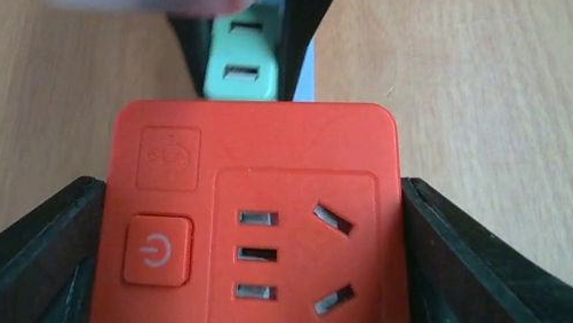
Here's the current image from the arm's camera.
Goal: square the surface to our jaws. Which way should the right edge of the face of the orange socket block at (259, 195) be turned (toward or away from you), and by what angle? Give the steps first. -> Normal (right, down, forward): [-0.02, -0.11, -0.99]
Line between the fingertips: [1.00, 0.00, 0.08]
Result: Turn it away from me by 6°.
